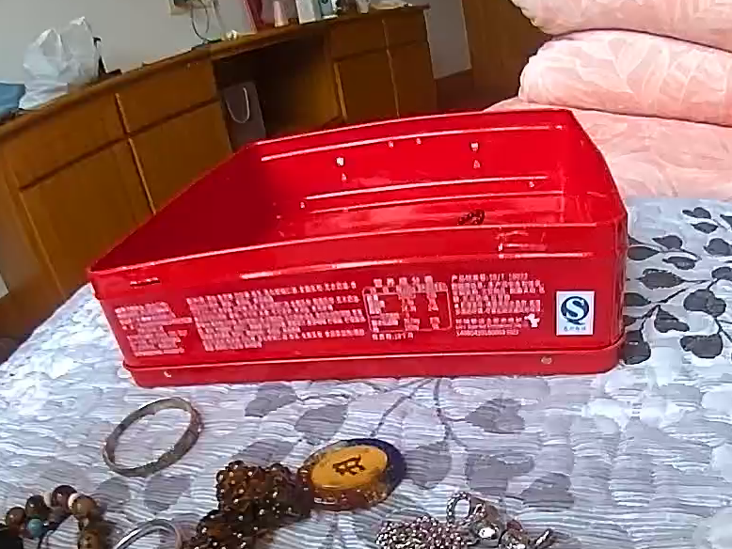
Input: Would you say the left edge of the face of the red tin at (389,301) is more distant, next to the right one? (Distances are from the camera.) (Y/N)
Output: Y
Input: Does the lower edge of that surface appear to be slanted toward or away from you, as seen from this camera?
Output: Away
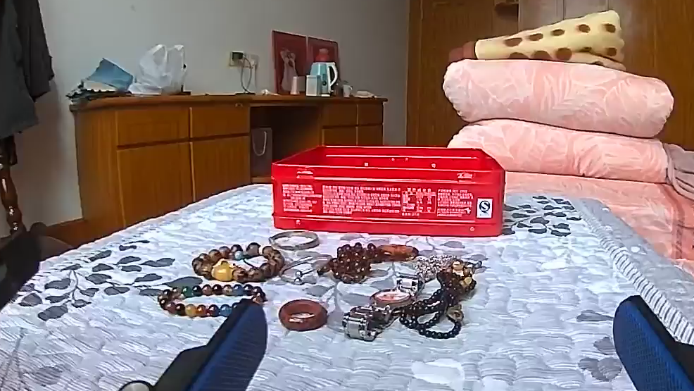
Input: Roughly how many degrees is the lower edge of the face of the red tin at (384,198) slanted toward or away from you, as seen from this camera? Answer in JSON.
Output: {"direction": "away", "degrees": 11}
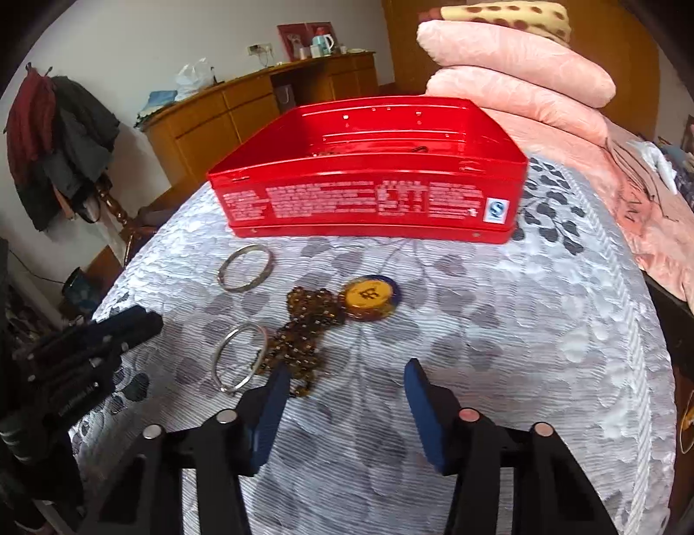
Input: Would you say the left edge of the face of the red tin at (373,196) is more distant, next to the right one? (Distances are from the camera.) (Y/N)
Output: Y
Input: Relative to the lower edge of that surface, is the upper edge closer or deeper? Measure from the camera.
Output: Closer
